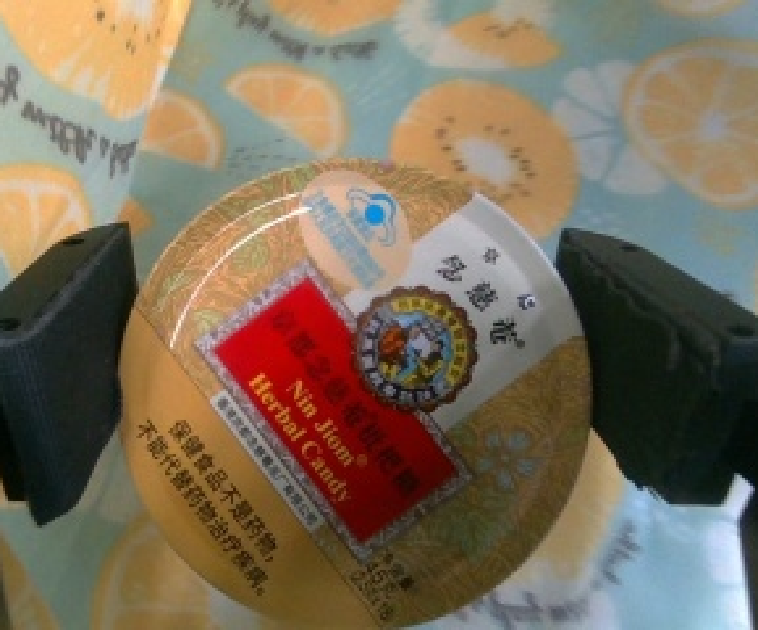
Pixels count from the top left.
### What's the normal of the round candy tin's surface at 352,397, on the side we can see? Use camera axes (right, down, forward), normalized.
(0.10, 0.03, -0.99)

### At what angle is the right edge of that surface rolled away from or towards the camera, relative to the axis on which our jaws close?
2° towards

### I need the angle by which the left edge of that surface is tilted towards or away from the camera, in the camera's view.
3° towards

